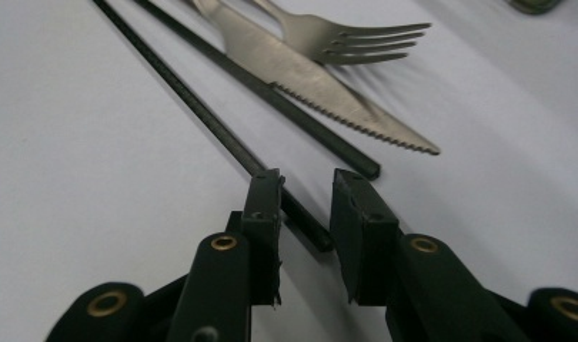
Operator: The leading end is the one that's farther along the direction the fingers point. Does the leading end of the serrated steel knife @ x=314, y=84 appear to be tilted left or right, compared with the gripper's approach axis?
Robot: left
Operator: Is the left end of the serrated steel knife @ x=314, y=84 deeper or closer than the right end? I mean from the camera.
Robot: deeper
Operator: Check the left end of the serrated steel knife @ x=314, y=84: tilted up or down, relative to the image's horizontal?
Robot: up
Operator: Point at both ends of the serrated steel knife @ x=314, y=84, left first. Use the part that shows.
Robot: x=191, y=8 and x=433, y=159
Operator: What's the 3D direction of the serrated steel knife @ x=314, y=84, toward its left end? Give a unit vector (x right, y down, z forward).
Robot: (-0.77, -0.58, 0.25)
